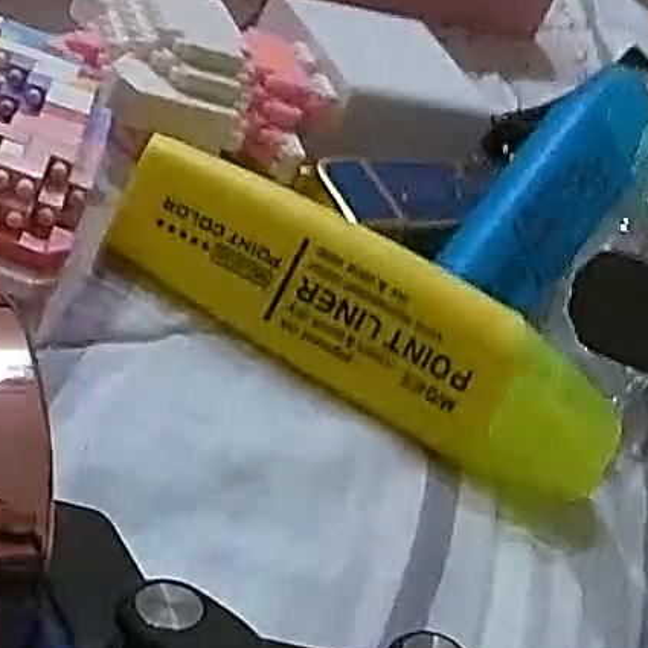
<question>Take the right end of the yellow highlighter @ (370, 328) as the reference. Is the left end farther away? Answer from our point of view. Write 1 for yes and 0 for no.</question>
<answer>0</answer>
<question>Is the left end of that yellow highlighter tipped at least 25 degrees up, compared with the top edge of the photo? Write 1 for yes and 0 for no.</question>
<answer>1</answer>
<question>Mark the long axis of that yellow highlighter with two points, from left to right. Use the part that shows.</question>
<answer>(129, 179) and (596, 486)</answer>
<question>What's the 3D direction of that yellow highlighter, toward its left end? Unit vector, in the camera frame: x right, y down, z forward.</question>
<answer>[-0.84, -0.51, -0.18]</answer>
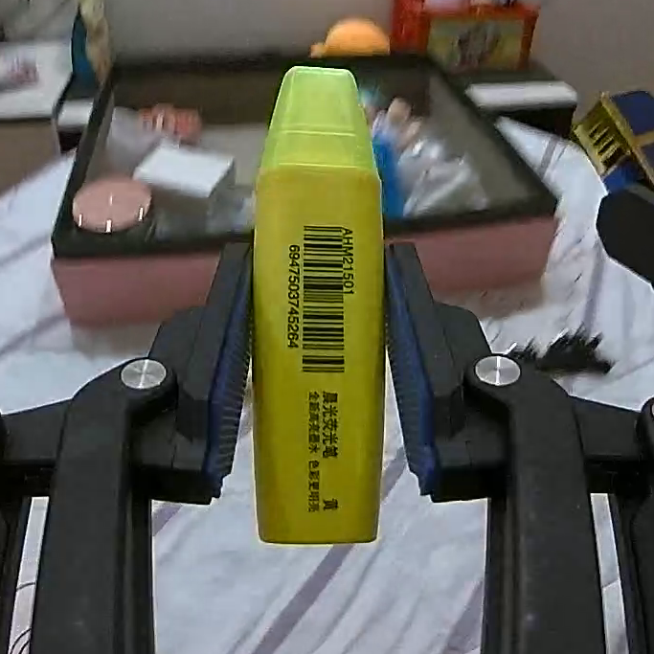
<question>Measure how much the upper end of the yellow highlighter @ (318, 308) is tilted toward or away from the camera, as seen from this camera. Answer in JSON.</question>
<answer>{"direction": "away", "degrees": 13}</answer>
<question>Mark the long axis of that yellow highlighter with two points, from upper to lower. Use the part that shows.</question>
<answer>(313, 67) and (322, 546)</answer>
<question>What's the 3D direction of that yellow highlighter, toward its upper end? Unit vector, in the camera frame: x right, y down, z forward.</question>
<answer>[-0.02, -0.99, 0.16]</answer>
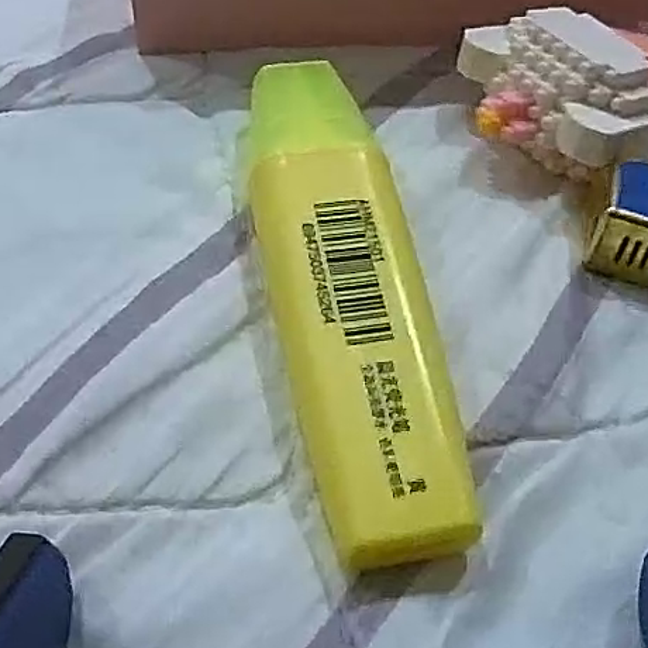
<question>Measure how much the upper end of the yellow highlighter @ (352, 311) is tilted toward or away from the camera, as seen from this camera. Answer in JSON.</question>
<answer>{"direction": "away", "degrees": 37}</answer>
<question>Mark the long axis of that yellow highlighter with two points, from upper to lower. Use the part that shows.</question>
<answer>(282, 61) and (422, 561)</answer>
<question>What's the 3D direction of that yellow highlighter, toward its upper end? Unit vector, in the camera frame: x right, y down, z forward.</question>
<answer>[-0.21, -0.81, 0.54]</answer>
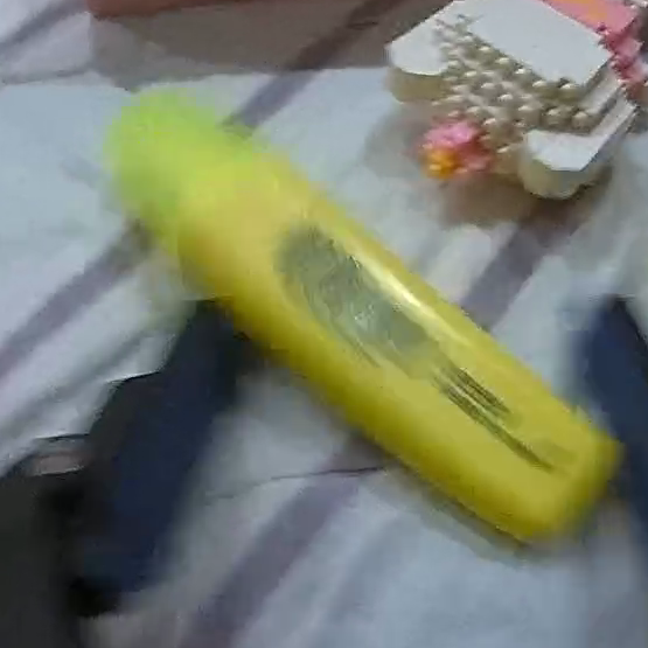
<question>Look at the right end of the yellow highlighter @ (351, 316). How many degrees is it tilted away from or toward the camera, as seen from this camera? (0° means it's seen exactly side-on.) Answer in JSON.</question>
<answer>{"direction": "toward", "degrees": 16}</answer>
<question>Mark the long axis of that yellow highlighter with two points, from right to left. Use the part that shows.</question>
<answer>(583, 513) and (131, 101)</answer>
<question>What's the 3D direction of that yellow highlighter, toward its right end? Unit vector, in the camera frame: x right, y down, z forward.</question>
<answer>[0.70, 0.67, -0.25]</answer>
